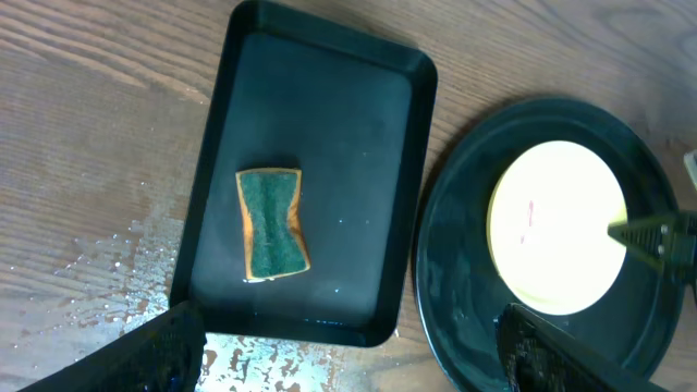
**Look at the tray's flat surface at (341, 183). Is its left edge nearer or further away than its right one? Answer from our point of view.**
Nearer.

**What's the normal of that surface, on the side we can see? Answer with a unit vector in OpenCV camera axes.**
(0.25, -0.03, -0.97)

